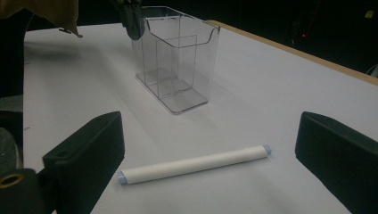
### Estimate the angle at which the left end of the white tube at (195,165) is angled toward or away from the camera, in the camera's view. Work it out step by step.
Ends: left (118,179); right (271,150)
Axis, right to left (right, down, forward): x=-0.97, y=0.11, z=-0.22
Result: 14° toward the camera.

